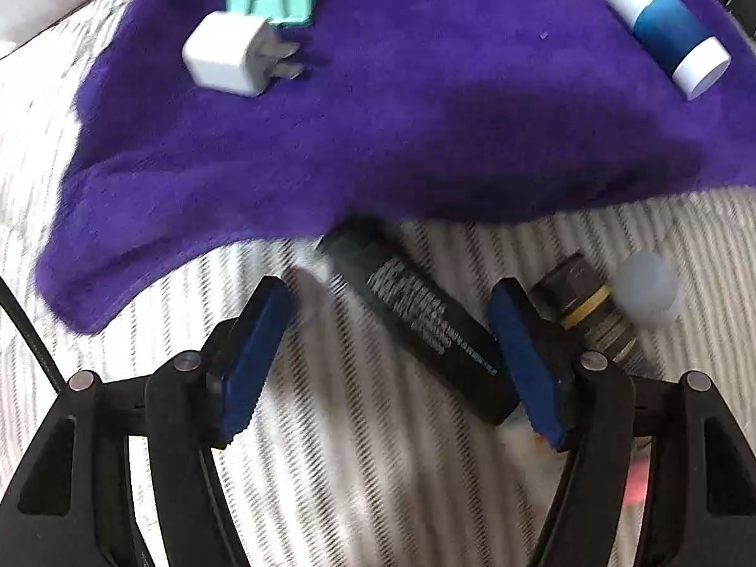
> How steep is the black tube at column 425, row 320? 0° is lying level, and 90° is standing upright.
0 degrees.
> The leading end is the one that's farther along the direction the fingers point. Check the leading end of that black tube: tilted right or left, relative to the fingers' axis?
Left.
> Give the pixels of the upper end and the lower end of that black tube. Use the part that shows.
column 337, row 226 and column 517, row 409
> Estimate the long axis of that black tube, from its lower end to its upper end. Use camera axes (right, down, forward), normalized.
(-0.67, -0.73, 0.15)
